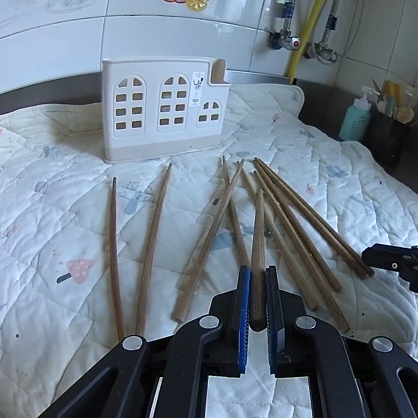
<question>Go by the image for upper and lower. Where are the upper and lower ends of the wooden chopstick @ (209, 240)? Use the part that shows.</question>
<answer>(242, 159) and (178, 321)</answer>
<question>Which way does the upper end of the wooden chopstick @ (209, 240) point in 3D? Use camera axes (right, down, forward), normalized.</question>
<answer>(0.28, -0.59, 0.76)</answer>
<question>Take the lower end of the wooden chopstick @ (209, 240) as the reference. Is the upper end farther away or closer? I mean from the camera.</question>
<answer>Farther away.</answer>
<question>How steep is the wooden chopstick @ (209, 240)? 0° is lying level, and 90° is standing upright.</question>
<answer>1°.</answer>
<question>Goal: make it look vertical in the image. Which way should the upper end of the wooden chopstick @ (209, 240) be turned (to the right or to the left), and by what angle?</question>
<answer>Turn it 22° left.</answer>
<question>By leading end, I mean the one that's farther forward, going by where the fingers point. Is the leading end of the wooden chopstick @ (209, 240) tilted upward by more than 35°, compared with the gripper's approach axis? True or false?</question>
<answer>False.</answer>
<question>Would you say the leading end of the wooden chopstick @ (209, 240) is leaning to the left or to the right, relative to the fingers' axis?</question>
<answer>Right.</answer>
